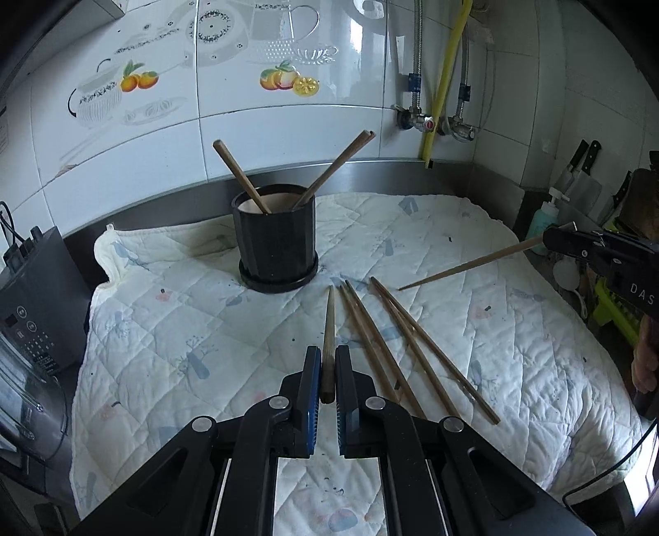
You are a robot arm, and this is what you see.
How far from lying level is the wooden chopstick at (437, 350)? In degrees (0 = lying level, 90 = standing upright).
1°.
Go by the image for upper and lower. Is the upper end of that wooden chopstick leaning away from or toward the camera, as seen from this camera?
Away.
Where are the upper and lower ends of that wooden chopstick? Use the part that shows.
(371, 277) and (498, 423)
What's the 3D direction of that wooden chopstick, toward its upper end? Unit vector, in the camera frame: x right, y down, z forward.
[-0.46, -0.56, 0.69]
